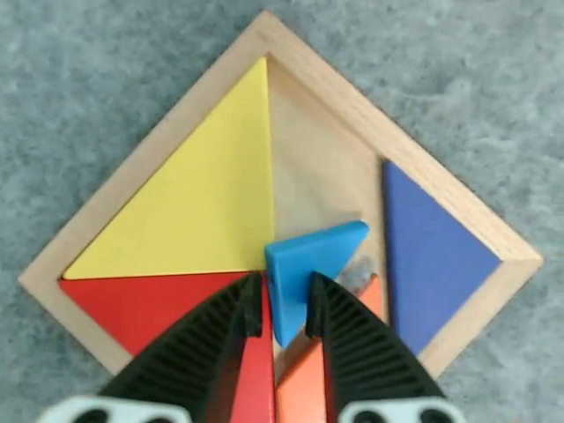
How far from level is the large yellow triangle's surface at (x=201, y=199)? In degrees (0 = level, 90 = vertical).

1 degree.

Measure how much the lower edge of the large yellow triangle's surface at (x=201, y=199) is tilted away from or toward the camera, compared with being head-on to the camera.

5 degrees toward.

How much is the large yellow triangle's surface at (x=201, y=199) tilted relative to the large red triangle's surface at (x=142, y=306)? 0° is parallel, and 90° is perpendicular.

1 degree.

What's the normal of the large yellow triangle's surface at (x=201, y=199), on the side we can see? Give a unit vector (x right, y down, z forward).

(-0.06, -0.06, -1.00)

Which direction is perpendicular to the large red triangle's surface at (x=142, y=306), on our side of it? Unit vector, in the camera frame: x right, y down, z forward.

(-0.05, -0.04, -1.00)

